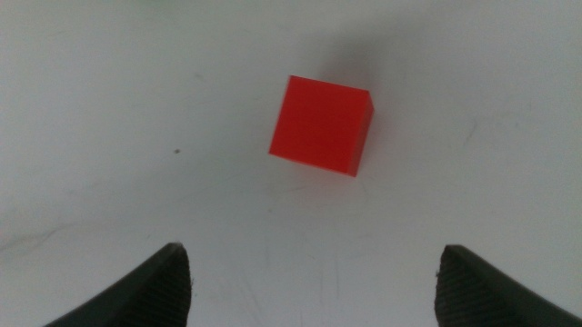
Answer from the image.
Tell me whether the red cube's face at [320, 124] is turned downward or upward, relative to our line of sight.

up

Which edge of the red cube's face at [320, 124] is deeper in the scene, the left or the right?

left

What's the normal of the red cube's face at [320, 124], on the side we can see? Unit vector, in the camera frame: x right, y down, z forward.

[-0.24, -0.08, -0.97]

